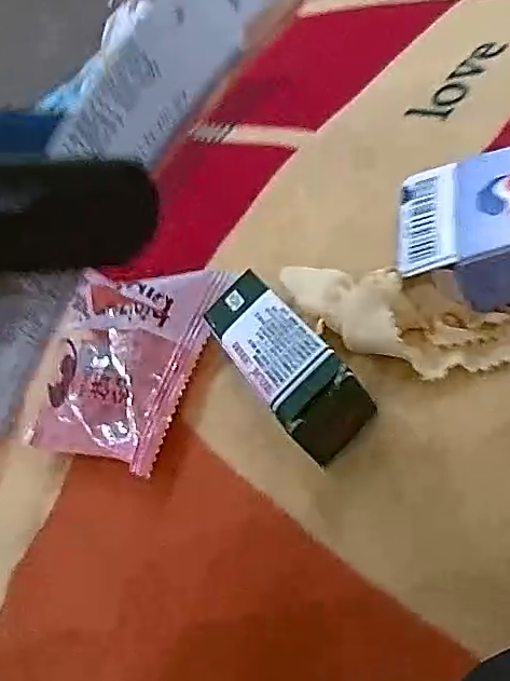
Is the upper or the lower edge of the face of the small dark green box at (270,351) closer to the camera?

lower

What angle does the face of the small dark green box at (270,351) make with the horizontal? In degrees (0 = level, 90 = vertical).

2 deg

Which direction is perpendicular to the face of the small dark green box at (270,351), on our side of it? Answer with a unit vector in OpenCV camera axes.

(-0.59, -0.58, -0.55)

